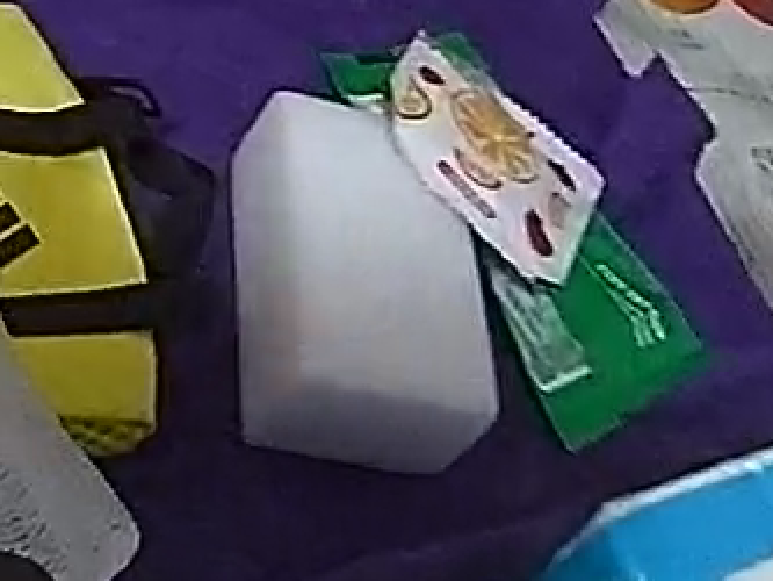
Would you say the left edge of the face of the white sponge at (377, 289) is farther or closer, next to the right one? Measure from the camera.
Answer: Closer.
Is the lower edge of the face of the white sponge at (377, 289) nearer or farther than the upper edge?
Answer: Nearer.
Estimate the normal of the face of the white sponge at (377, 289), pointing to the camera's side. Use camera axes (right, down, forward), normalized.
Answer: x=0.46, y=-0.52, z=-0.72
